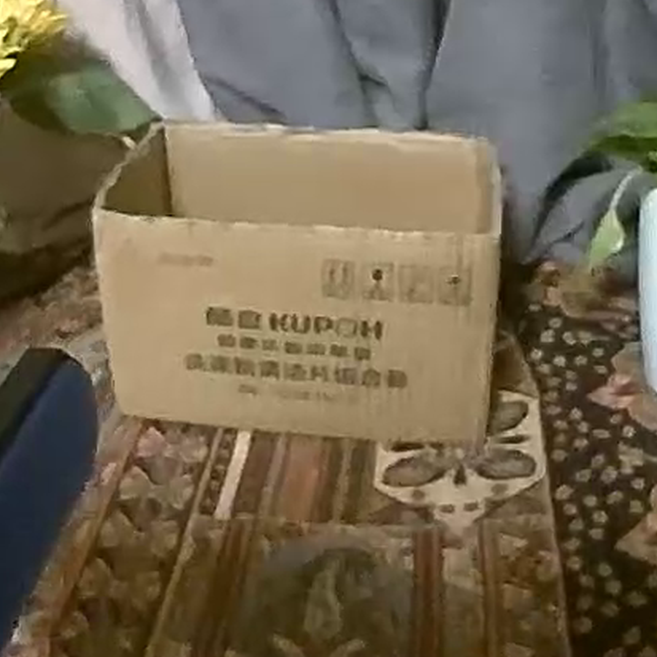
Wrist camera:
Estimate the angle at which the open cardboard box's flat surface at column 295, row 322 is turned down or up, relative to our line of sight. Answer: 34 degrees down
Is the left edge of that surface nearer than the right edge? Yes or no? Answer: No
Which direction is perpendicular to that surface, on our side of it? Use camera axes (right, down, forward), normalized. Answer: (-0.15, 0.56, -0.82)
